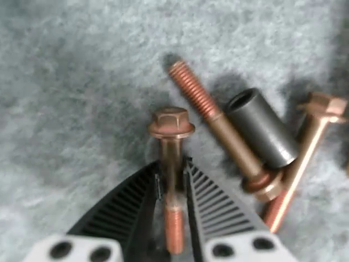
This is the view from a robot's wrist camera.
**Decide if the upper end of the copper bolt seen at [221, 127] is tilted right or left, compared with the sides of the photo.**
left

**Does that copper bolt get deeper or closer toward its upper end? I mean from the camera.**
closer

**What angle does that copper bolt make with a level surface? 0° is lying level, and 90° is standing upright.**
2 degrees

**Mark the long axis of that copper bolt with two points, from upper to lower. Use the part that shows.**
[173, 60] and [273, 198]

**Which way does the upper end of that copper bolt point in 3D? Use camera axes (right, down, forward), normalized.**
(-0.60, -0.77, -0.21)

